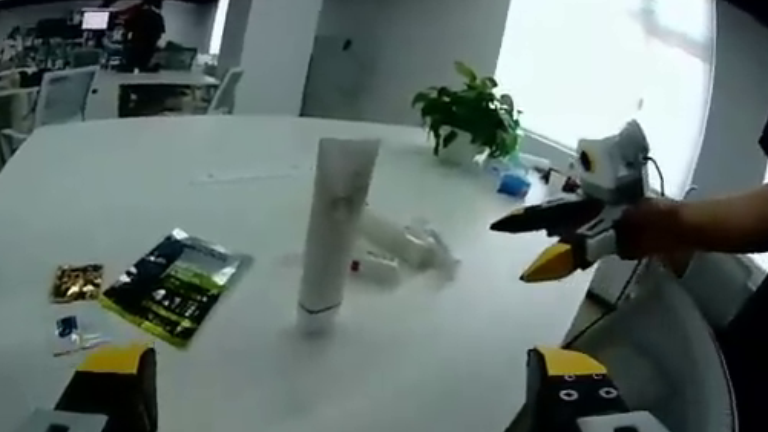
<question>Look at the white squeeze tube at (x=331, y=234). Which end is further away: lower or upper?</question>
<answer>the lower end</answer>
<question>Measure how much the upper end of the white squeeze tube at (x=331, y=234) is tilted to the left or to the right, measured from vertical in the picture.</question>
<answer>10 deg to the right</answer>
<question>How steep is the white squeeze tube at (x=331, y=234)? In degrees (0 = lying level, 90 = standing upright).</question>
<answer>88 deg</answer>
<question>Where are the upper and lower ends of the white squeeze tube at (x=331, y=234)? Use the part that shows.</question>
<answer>(x=348, y=134) and (x=314, y=333)</answer>
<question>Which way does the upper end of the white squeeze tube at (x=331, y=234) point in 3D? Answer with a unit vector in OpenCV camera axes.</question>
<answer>(0.22, -0.89, -0.39)</answer>
